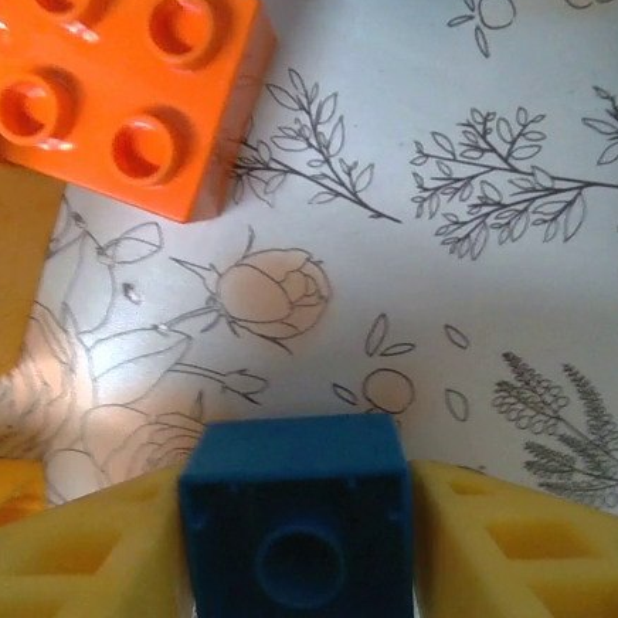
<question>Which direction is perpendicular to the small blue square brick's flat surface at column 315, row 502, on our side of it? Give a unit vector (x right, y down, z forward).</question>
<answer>[0.00, 0.17, -0.99]</answer>
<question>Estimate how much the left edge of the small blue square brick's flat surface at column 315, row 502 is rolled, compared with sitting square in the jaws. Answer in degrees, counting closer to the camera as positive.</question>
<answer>-1</answer>
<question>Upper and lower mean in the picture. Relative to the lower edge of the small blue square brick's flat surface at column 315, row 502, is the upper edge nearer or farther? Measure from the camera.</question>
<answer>Nearer</answer>
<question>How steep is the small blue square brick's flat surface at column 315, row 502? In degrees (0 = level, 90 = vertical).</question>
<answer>4°</answer>
